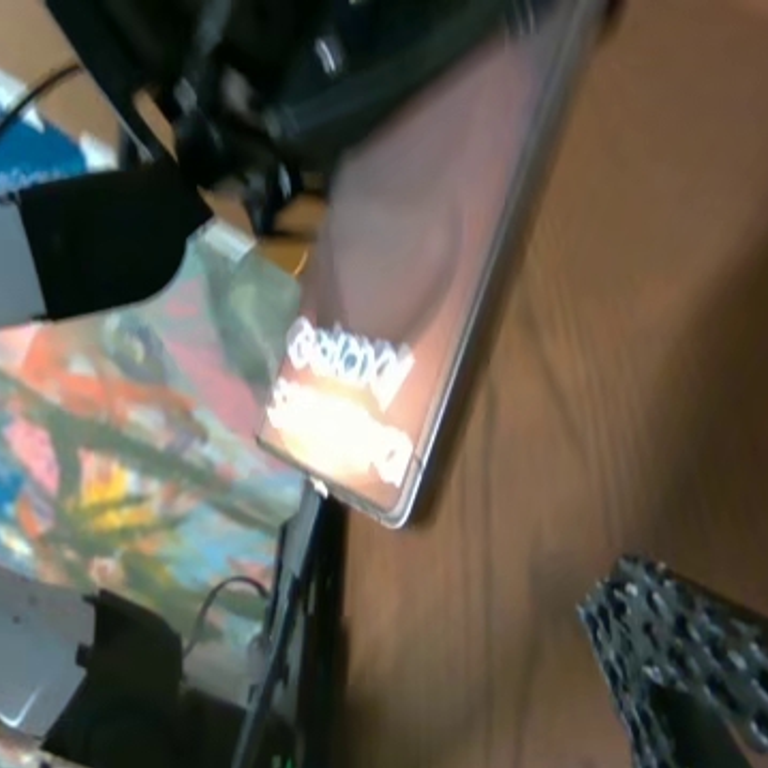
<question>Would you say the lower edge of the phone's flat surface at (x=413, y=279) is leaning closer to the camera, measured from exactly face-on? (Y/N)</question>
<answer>Y</answer>
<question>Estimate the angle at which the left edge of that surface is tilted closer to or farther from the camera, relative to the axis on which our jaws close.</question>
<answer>Farther from the camera by 62°</answer>
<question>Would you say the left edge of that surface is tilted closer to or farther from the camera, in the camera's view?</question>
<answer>Farther from the camera</answer>
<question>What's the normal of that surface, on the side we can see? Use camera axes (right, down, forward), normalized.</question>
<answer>(-0.77, -0.21, -0.60)</answer>
